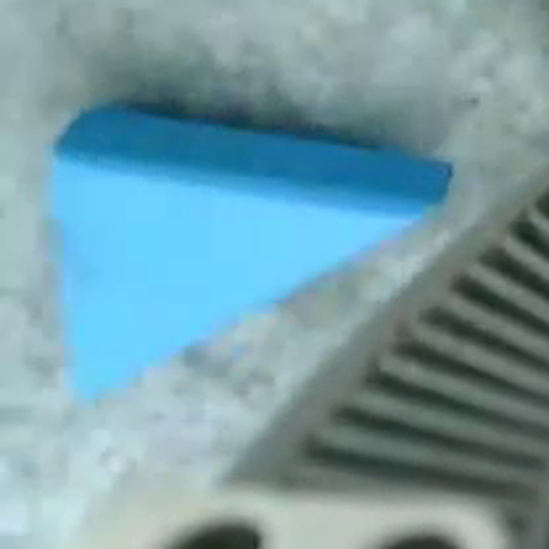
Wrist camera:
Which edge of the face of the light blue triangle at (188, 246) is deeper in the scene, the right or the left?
Left.

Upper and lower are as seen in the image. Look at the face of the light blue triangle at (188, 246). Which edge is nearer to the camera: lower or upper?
Upper.

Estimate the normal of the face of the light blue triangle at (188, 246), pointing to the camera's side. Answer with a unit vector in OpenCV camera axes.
x=-0.22, y=0.72, z=-0.66

